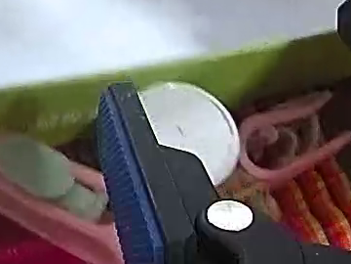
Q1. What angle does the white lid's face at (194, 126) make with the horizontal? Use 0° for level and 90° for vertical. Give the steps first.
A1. Normal (right, down, forward): x=0.30, y=-0.50, z=-0.81
Up: x=0.28, y=-0.51, z=-0.81
Result: 1°

